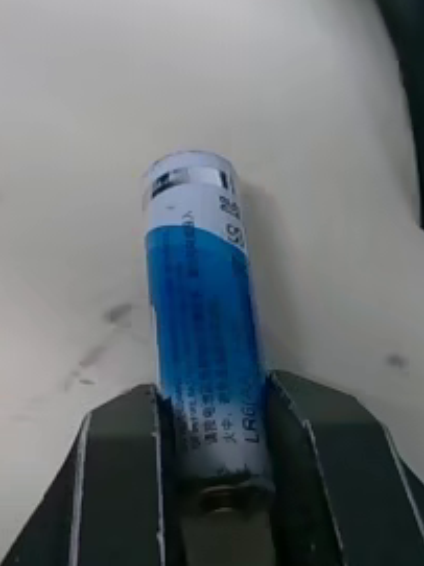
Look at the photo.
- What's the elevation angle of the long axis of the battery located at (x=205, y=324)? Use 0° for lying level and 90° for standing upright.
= 6 degrees
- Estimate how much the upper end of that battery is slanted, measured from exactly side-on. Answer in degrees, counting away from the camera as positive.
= 41
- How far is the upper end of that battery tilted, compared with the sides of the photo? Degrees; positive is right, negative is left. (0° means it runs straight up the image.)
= -7
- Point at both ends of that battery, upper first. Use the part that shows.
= (x=184, y=152) and (x=224, y=495)
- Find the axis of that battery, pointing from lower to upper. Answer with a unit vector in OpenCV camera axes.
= x=-0.10, y=-0.74, z=0.66
